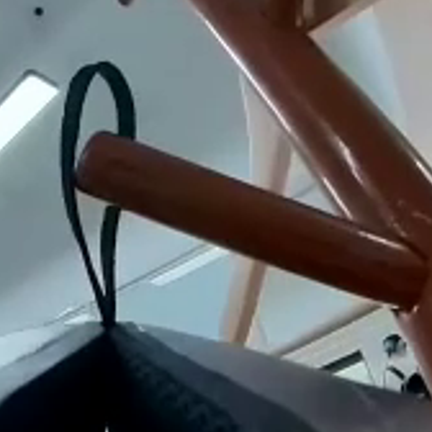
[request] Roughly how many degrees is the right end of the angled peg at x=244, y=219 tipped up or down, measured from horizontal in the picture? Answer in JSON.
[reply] {"direction": "down", "degrees": 21}
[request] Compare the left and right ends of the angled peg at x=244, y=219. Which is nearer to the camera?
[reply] Left.
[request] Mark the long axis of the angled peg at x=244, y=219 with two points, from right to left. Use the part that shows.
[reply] x=424, y=286 and x=82, y=155
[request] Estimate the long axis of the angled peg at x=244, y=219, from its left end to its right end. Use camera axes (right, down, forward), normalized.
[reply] (0.91, 0.35, 0.20)
